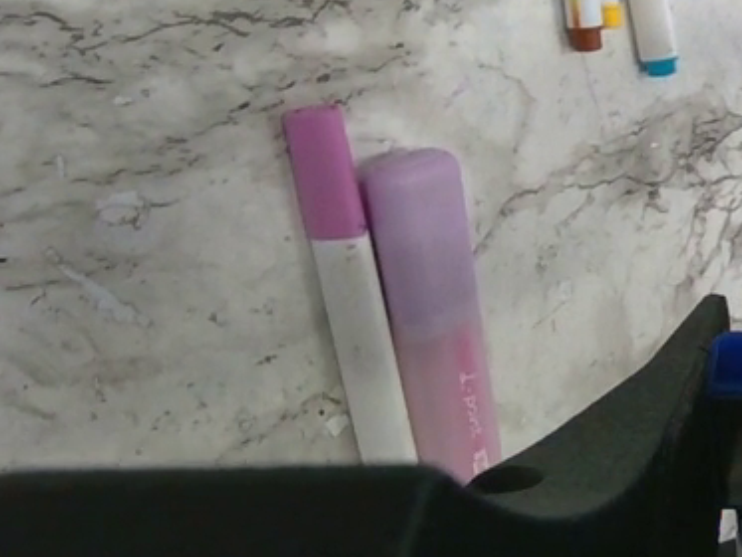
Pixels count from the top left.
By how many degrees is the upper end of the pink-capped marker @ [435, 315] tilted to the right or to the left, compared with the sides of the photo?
10° left
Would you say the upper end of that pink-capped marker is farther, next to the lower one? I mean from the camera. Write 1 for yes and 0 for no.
0
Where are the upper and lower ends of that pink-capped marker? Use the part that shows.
[407, 151] and [464, 482]
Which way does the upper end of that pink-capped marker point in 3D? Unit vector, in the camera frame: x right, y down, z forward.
x=-0.18, y=-0.91, z=-0.38
